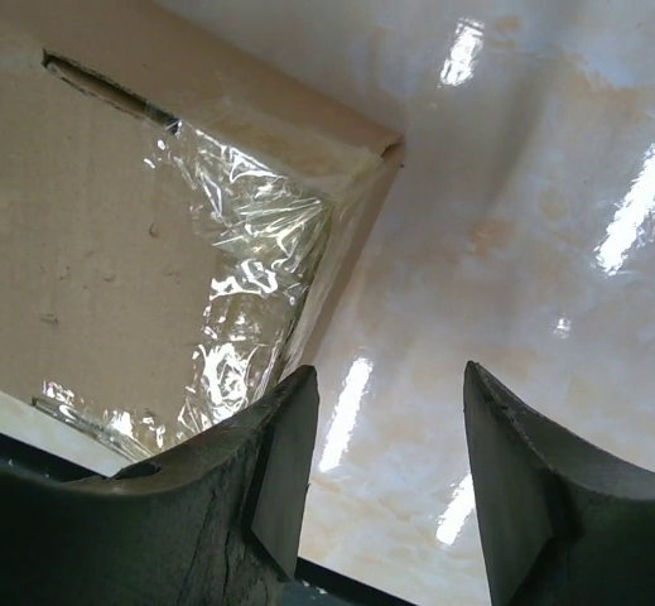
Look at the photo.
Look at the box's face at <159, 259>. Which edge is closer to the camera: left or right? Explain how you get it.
Normal (right, down, forward): [-0.35, 0.45, -0.82]
Result: The right edge.
